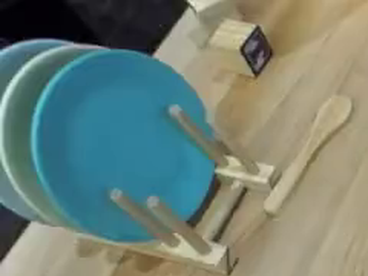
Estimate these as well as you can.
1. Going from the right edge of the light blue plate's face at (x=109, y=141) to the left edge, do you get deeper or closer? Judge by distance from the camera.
Closer
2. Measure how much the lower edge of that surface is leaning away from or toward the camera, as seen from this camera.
Away by 4°
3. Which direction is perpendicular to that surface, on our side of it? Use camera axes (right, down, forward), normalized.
[0.64, 0.06, -0.76]
